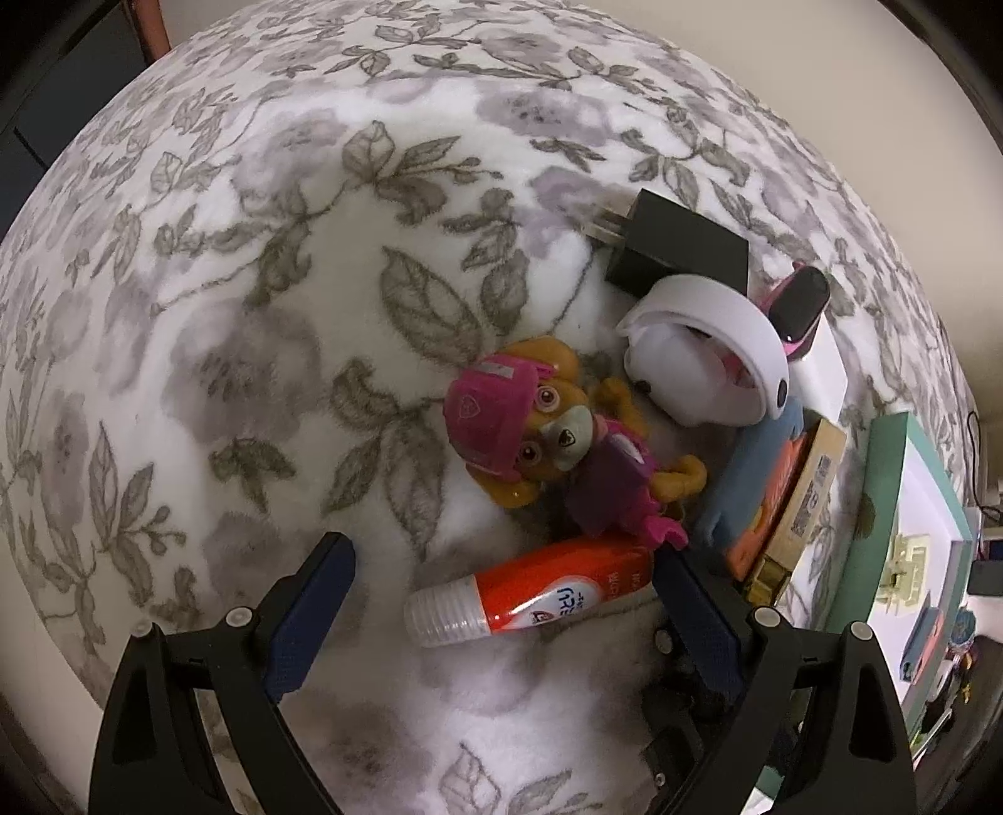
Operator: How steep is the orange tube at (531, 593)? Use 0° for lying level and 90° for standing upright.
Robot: 9 degrees
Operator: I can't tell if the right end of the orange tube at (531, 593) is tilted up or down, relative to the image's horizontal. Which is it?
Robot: up
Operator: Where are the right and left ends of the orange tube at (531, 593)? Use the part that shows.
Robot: (650, 549) and (407, 626)
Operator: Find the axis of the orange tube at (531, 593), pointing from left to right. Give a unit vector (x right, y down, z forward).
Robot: (0.95, -0.31, 0.04)
